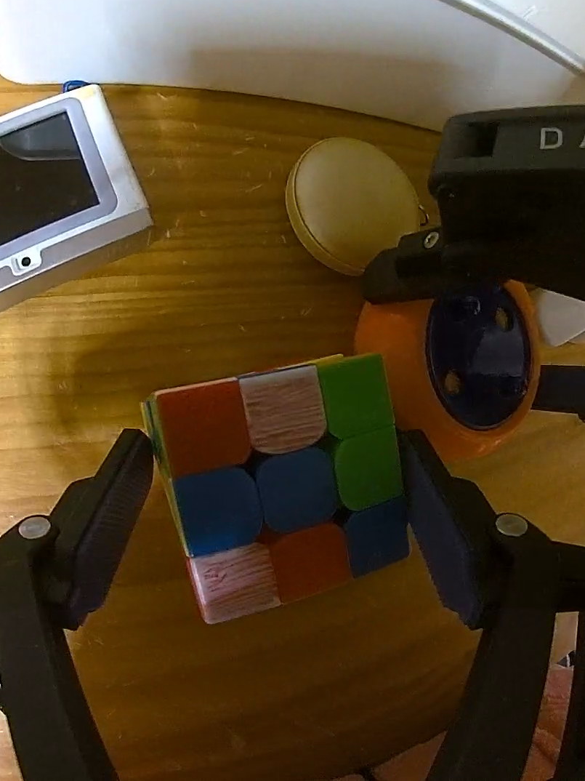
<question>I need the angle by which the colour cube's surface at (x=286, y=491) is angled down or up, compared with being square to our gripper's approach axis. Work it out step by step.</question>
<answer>Normal (right, down, forward): [0.30, -0.01, -0.95]
Fingers: [-0.06, -0.41, 0.91]
Result: Up by 25 deg.</answer>
